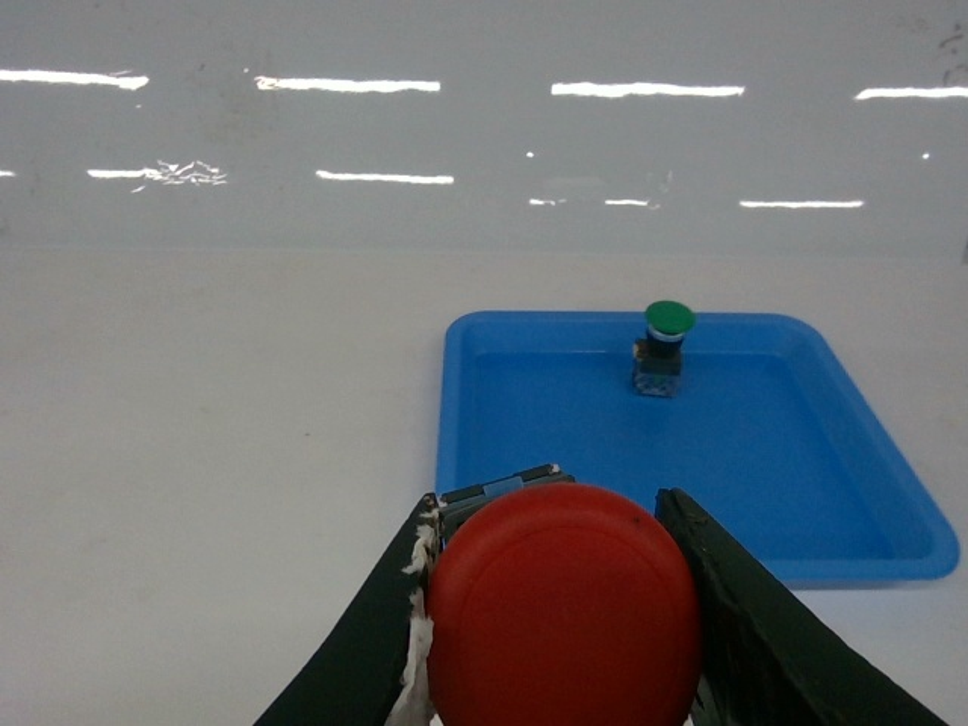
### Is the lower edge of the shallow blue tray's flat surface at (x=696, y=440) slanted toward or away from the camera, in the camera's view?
Toward the camera

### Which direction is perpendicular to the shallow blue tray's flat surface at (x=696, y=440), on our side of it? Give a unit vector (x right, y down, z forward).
[0.01, -0.75, -0.66]

